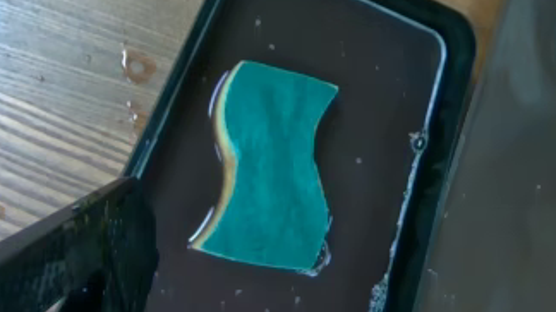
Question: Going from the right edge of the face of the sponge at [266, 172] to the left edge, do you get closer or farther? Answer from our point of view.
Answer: closer

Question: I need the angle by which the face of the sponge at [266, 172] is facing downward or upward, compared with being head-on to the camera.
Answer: 2 deg upward

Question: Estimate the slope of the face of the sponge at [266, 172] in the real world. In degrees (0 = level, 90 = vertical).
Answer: 1 deg

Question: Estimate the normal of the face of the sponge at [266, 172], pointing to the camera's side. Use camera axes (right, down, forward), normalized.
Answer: (0.19, -0.05, -0.98)

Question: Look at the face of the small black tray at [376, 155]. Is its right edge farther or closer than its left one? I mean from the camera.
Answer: farther

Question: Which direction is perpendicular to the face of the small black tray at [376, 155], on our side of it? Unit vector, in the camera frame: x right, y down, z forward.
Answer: (0.20, -0.04, -0.98)

